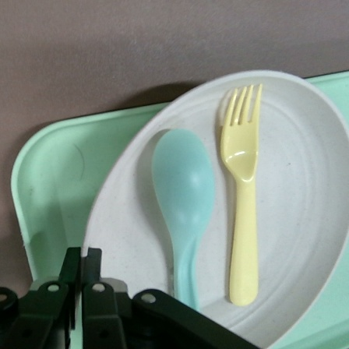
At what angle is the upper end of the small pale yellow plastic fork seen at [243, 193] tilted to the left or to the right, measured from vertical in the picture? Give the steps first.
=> Ends: upper [239, 86]; lower [247, 307]
Result: left by 2 degrees
